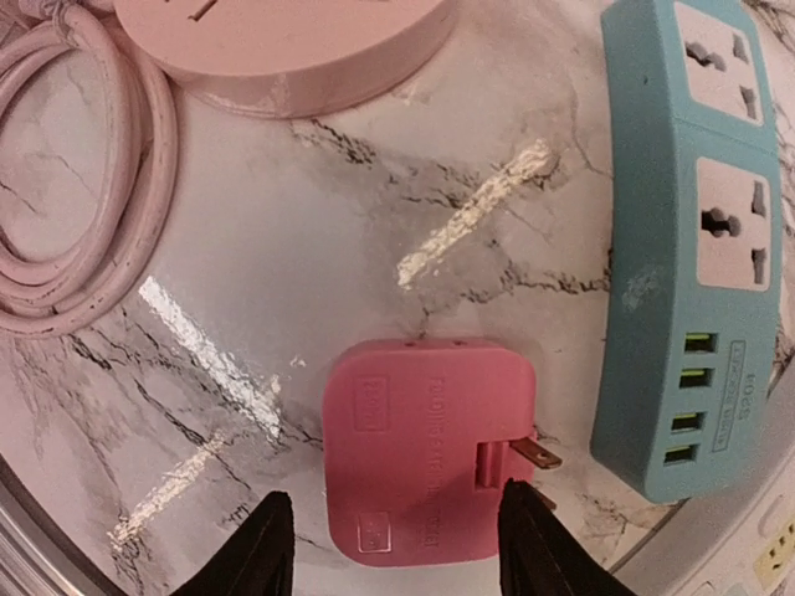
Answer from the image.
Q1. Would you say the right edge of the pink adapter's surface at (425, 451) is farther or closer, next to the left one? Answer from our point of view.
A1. Farther.

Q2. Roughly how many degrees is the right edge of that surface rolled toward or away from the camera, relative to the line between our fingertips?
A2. Away by 3°.

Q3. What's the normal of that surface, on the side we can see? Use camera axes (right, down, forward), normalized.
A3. x=0.07, y=0.06, z=-1.00

